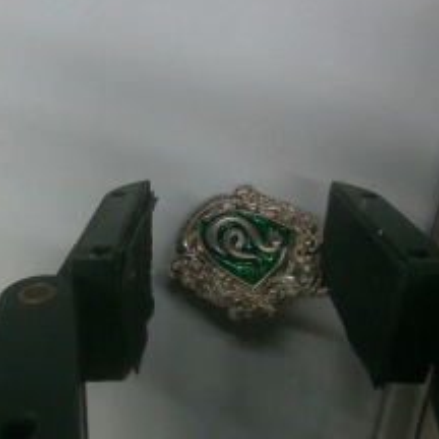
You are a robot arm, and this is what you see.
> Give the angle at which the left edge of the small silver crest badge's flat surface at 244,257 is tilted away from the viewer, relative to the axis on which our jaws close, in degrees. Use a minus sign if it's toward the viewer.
6
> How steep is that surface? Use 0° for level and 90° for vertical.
6°.
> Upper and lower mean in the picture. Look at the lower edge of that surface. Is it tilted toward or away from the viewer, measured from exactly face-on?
Toward.
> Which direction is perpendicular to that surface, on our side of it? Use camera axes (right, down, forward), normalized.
x=-0.03, y=-0.28, z=-0.96
